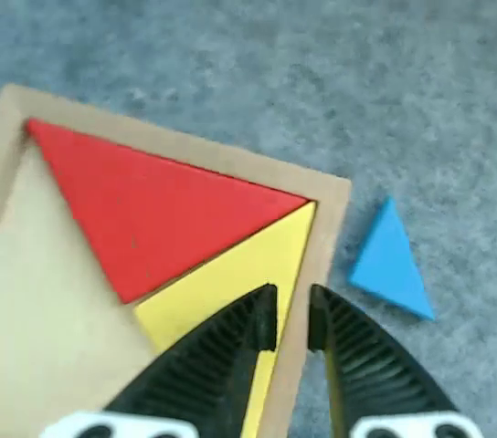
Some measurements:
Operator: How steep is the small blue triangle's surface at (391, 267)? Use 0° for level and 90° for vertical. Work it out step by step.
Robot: Normal (right, down, forward): (0.01, -0.14, -0.99)
Up: (-0.01, -0.11, -0.99)
Result: 2 deg.
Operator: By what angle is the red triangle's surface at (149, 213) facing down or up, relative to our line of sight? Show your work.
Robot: Normal (right, down, forward): (-0.01, -0.11, -0.99)
Result: Up by 7 deg.
